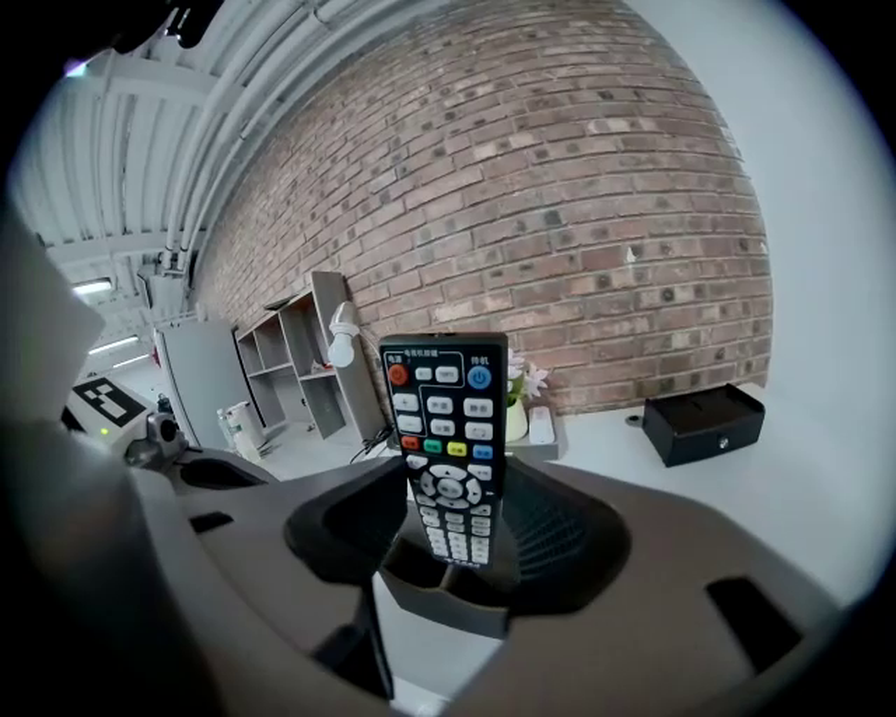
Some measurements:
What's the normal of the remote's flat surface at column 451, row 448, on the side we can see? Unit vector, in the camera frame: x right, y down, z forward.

x=-0.27, y=0.28, z=-0.92

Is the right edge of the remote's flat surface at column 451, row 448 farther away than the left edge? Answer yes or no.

No

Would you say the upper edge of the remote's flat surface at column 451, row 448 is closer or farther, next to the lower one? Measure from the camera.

Closer

